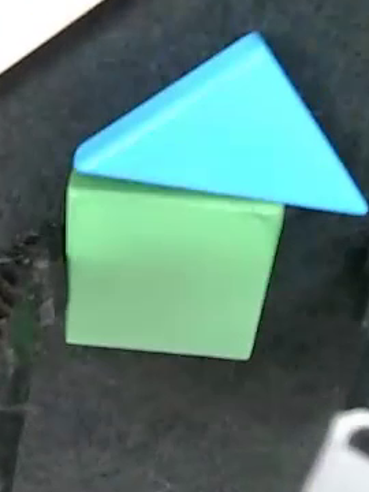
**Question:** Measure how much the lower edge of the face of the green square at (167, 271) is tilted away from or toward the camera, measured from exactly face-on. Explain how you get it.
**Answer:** Normal (right, down, forward): [0.03, 0.63, -0.78]
Result: 41 deg away from the camera.

